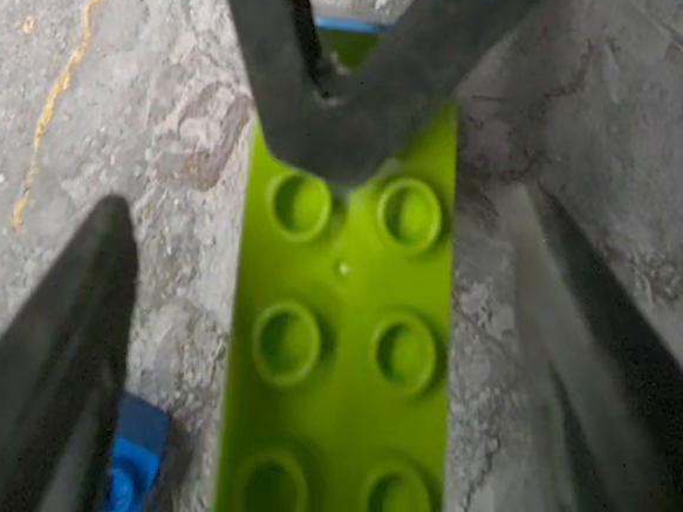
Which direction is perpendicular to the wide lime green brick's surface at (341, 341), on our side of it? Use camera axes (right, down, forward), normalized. [0.07, 0.16, -0.98]
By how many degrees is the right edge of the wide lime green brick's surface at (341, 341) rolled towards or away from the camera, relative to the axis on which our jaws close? away by 4 degrees
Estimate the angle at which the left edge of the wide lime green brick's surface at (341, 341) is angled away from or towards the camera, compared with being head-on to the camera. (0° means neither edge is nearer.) towards by 4 degrees
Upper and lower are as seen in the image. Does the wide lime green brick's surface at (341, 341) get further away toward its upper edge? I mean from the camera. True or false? false
